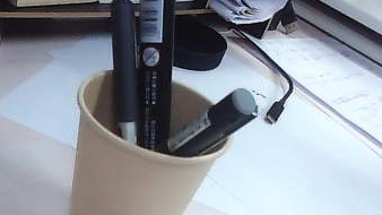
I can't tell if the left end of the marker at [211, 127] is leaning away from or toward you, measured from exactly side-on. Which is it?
away
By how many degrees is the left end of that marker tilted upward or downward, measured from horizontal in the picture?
35 degrees down
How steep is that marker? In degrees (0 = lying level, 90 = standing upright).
62 degrees
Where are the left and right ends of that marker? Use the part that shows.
[170, 155] and [254, 97]
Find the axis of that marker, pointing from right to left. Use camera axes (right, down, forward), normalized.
x=-0.69, y=0.52, z=0.51
